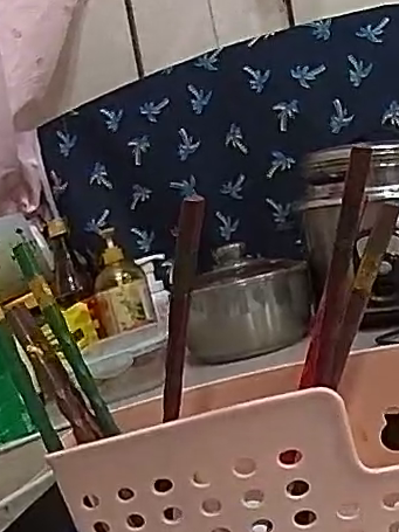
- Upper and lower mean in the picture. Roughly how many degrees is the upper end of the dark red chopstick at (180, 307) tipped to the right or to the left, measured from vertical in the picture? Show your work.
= Ends: upper (195, 195); lower (170, 421)
Result: Right by 6°.
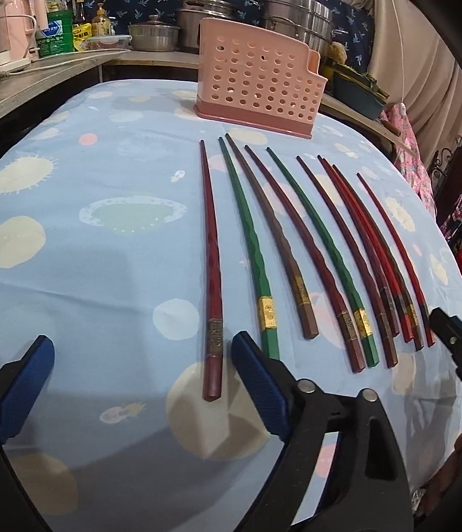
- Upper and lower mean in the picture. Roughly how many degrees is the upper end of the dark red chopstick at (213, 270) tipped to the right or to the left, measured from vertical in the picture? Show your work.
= Ends: upper (201, 140); lower (211, 401)
Result: Left by 2°.
